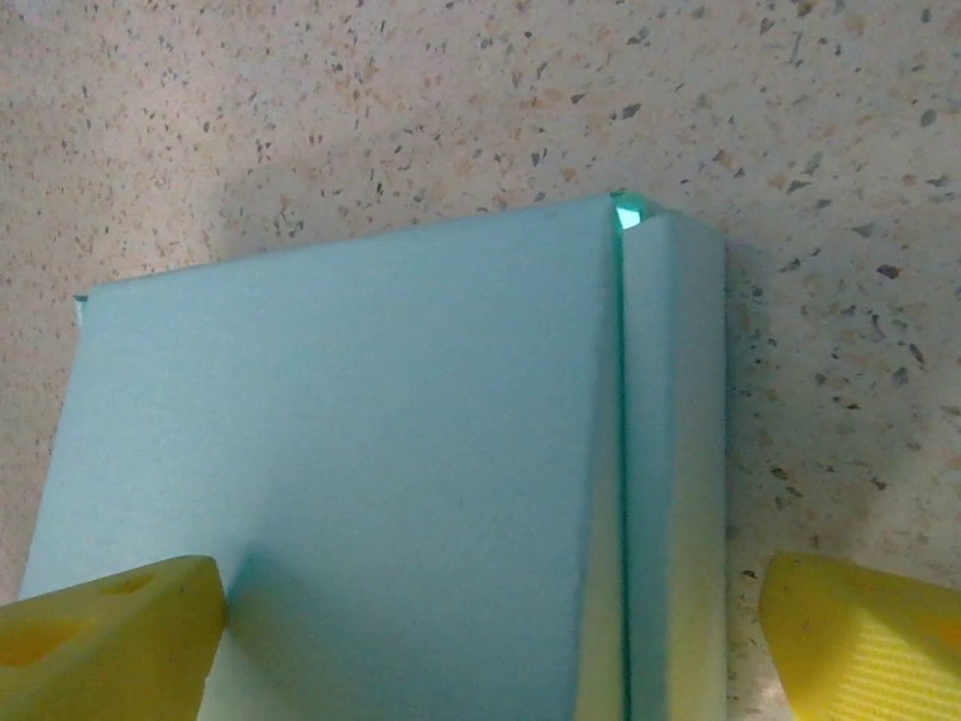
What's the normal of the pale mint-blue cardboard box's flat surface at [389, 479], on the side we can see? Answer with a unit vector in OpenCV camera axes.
(-0.47, -0.25, -0.85)
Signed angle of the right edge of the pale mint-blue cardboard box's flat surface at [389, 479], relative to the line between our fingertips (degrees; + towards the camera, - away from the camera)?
27
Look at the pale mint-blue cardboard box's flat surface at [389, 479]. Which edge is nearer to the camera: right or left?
The right edge
